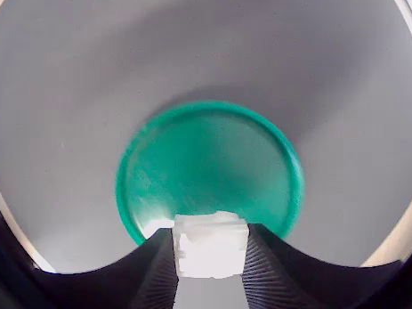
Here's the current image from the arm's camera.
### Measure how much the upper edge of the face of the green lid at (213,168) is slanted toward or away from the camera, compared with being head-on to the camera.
toward by 9 deg

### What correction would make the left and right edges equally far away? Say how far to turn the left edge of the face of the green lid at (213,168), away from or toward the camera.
turn it away from the camera by 6 deg

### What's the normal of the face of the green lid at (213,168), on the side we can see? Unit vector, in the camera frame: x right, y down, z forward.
(0.07, 0.11, -0.99)

